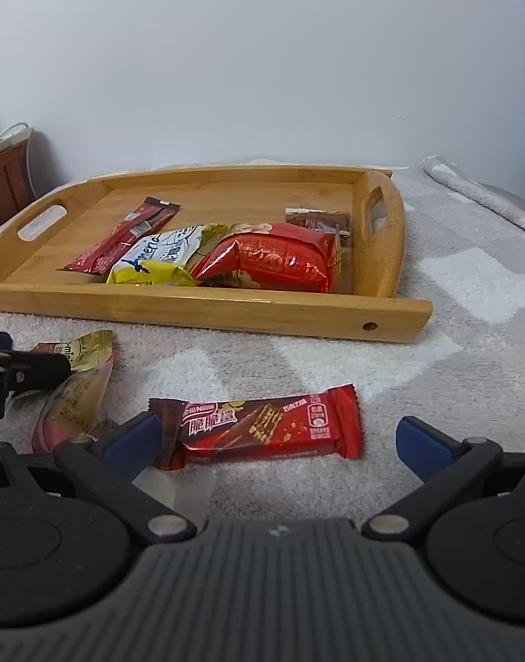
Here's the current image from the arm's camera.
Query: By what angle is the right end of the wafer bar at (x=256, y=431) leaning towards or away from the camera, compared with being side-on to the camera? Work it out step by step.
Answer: Ends: right (x=361, y=419); left (x=151, y=437)
Axis, left to right (right, down, forward): [0.99, -0.10, -0.03]
Result: 4 degrees towards
